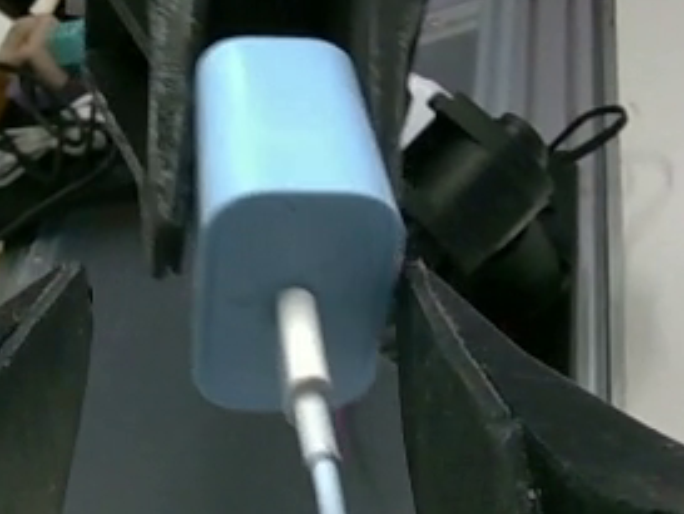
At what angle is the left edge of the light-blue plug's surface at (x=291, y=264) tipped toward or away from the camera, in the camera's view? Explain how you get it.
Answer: Normal (right, down, forward): [0.11, 0.62, -0.78]
Result: 5 degrees toward.
